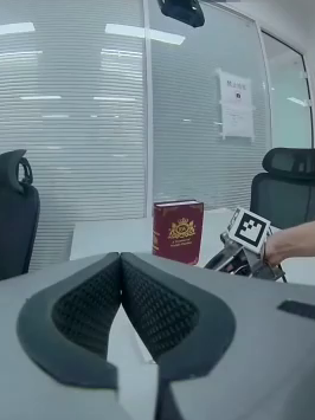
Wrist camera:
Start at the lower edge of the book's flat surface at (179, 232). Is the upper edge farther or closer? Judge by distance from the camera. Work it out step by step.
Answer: Normal (right, down, forward): (0.35, 0.28, -0.90)
Result: Closer.
